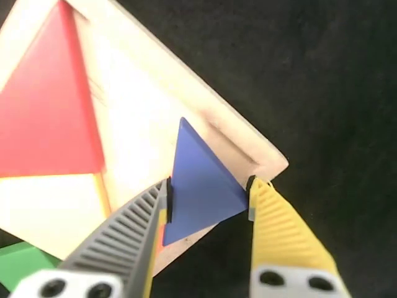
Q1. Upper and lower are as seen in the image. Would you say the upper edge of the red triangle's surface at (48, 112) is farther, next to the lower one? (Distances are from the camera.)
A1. No.

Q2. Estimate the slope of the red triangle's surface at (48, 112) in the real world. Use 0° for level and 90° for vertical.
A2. 1°.

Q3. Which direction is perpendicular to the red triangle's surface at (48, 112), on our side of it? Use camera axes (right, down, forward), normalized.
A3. x=0.06, y=0.43, z=-0.90

